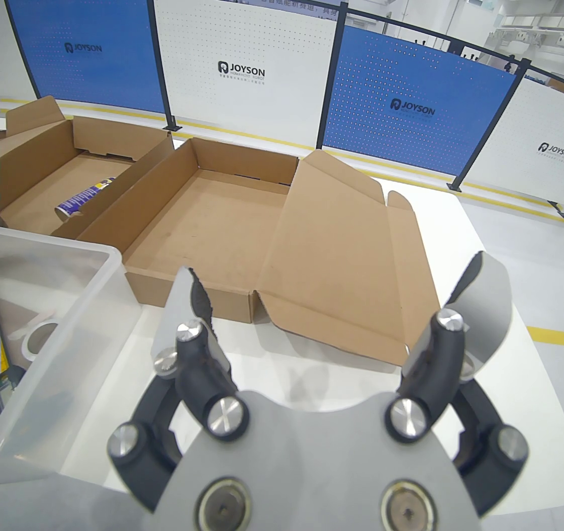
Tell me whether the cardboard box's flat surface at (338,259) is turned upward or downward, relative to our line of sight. upward
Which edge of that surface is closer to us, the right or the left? the left edge
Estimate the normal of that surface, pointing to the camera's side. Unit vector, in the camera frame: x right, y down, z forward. x=0.35, y=-0.54, z=-0.76
